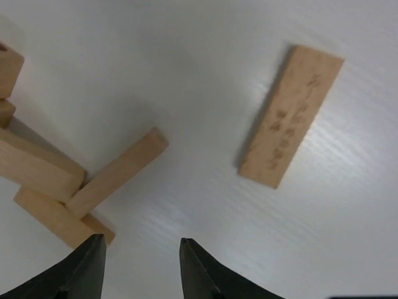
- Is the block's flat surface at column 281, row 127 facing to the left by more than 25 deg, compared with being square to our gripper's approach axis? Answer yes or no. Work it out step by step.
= Normal (right, down, forward): (-0.07, 0.20, -0.98)
Fingers: (-0.13, -0.65, 0.75)
Result: No.
